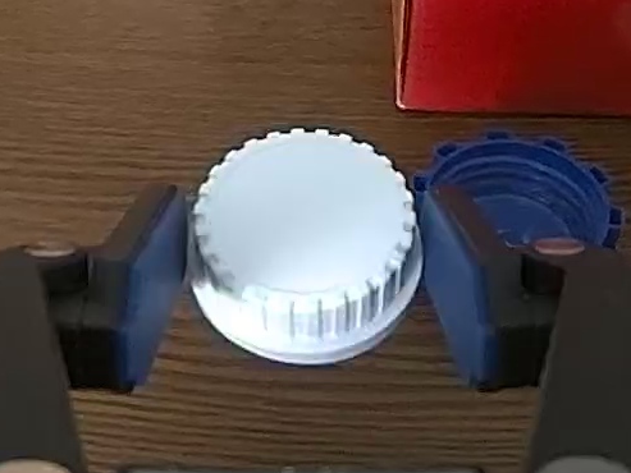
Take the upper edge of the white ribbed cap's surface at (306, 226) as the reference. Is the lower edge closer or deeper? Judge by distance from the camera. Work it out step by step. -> Normal (right, down, forward): [-0.05, -0.60, -0.80]
Result: Closer.
